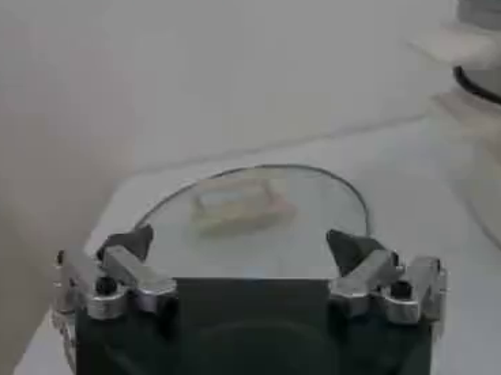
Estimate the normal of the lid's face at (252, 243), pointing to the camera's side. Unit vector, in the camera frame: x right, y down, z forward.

[-0.23, -0.83, -0.51]

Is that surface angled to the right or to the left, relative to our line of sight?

Left

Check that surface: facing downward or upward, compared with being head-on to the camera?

Up

